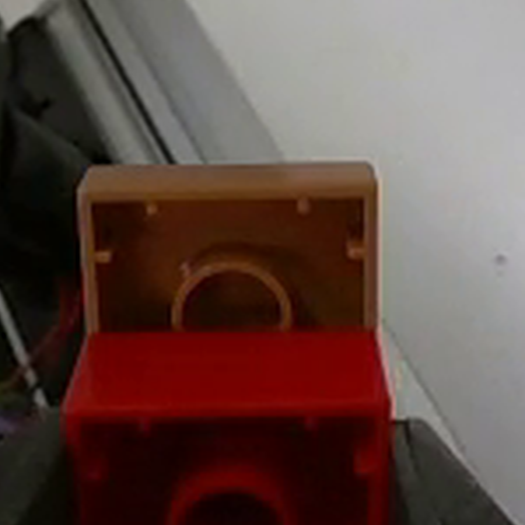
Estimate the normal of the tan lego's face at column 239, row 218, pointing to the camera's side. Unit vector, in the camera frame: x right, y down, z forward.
[-0.07, 0.35, -0.94]
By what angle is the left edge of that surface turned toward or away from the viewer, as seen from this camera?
away from the viewer by 5 deg
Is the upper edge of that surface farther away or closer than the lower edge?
closer
